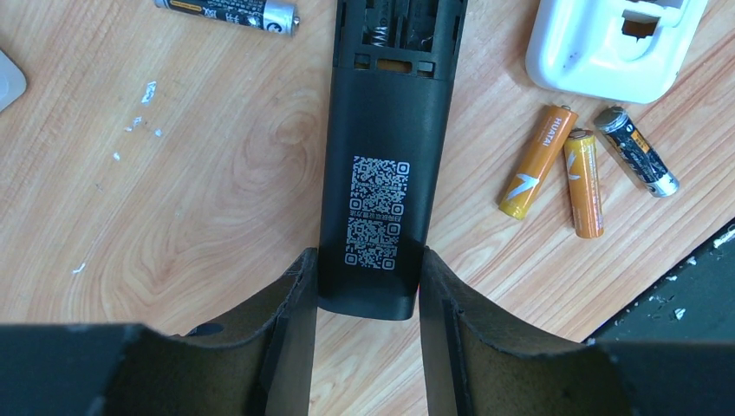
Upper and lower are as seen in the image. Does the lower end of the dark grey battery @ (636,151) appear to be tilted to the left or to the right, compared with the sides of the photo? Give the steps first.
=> Ends: lower (670,195); upper (604,110)
Result: To the right.
